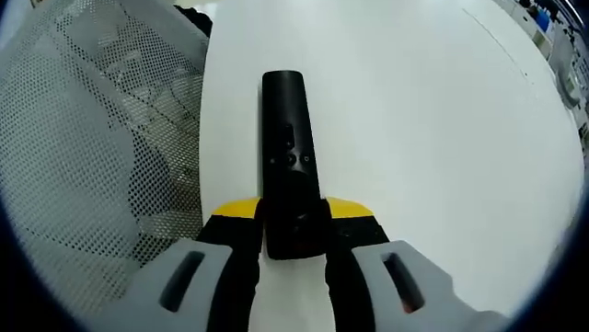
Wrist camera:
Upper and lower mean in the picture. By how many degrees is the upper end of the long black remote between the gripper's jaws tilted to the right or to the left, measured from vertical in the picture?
To the left by 5 degrees.
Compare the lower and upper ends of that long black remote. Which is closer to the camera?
The lower end.
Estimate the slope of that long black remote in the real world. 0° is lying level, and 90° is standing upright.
2 degrees.
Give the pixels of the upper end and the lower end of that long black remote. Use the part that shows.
(282, 71) and (297, 258)
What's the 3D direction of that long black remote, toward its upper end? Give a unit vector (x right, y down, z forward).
[-0.09, -0.96, 0.26]
